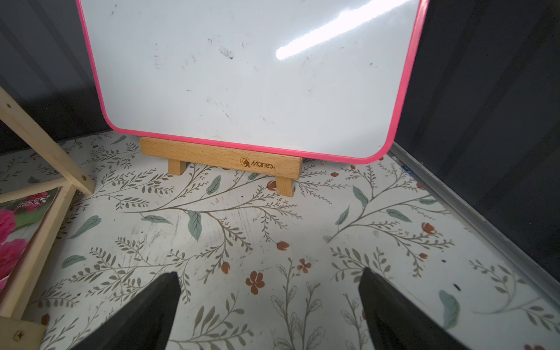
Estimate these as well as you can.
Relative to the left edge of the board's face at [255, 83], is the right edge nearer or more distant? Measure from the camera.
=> Nearer
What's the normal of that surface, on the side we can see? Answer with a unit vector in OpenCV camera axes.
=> (-0.22, 0.31, -0.93)
